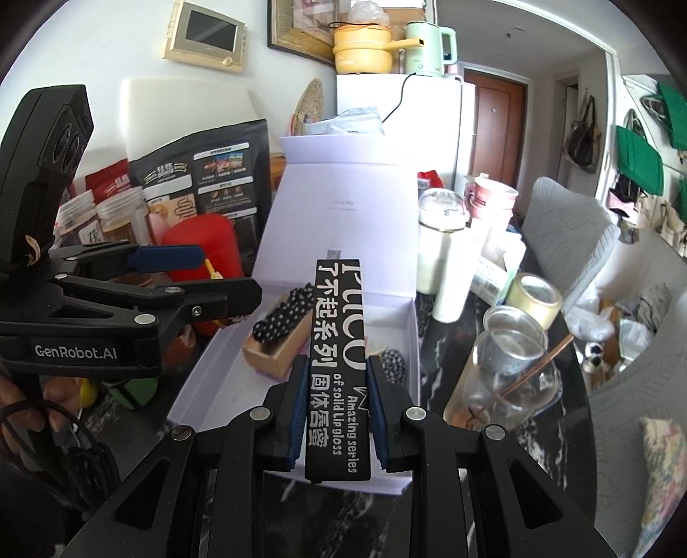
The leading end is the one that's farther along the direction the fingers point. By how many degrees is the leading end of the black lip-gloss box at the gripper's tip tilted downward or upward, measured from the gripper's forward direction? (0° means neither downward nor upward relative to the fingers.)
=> upward by 37°
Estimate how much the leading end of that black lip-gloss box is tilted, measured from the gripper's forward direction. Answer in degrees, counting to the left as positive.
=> 0
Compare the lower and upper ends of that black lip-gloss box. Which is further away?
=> the upper end
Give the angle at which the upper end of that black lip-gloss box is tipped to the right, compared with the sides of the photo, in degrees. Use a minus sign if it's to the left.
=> 0
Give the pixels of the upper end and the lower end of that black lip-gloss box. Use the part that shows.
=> column 338, row 259 and column 337, row 483
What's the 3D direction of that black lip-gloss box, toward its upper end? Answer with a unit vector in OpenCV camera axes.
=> [-0.01, -0.75, 0.66]
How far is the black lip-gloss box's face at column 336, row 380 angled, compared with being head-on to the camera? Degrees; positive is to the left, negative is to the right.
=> 1
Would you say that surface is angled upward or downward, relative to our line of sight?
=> upward
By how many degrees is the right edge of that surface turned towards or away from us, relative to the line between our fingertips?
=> towards us by 1°
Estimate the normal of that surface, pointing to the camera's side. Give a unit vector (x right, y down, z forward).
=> [0.01, -0.66, -0.75]
